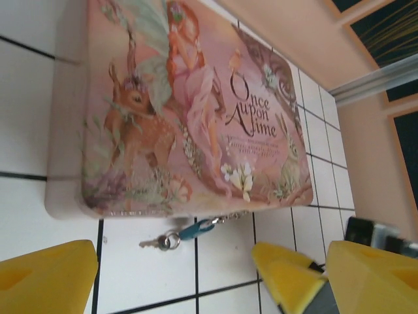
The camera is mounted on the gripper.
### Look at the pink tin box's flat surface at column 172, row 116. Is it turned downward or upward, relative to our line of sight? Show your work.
Normal (right, down, forward): [0.68, -0.22, -0.70]
Result: upward

